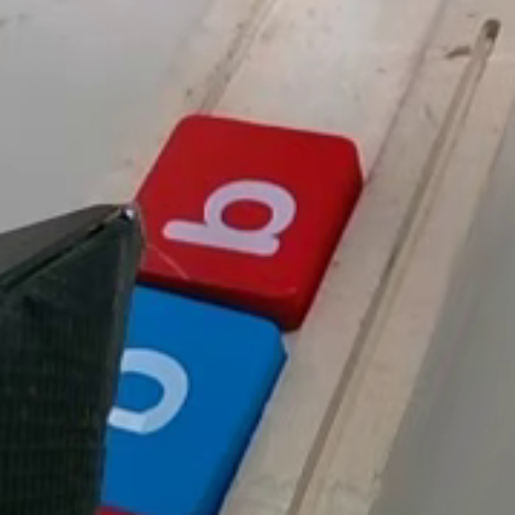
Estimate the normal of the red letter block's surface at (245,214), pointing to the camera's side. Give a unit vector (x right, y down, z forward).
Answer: [-0.15, -0.61, -0.77]
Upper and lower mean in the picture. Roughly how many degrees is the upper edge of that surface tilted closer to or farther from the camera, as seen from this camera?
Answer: Farther by 41°
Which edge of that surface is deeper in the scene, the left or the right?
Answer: Left
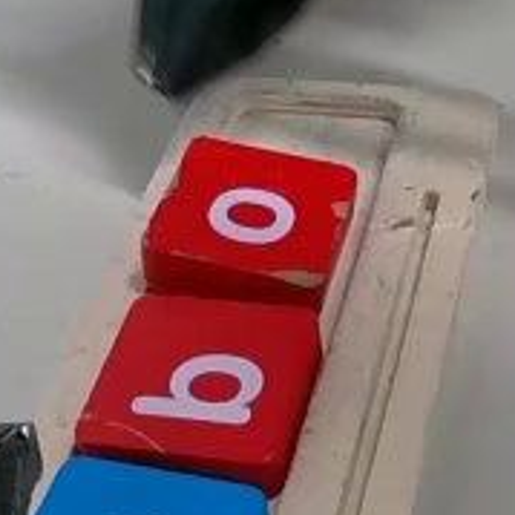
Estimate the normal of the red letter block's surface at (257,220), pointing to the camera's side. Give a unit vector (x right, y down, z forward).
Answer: [0.01, -0.67, -0.74]
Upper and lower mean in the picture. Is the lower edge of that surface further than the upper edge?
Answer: No
